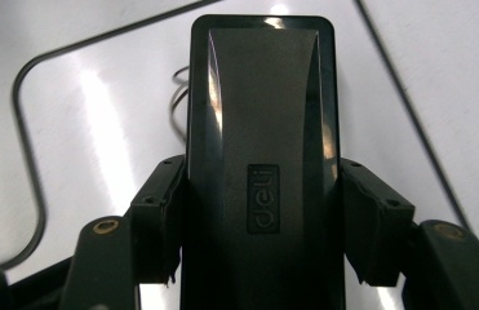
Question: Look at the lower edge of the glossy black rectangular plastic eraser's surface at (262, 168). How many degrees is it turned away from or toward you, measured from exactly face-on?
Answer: toward by 5 degrees

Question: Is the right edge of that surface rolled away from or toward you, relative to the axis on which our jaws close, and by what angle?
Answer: toward by 2 degrees

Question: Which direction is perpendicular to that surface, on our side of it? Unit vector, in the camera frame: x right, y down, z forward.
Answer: x=0.01, y=-0.13, z=-0.99

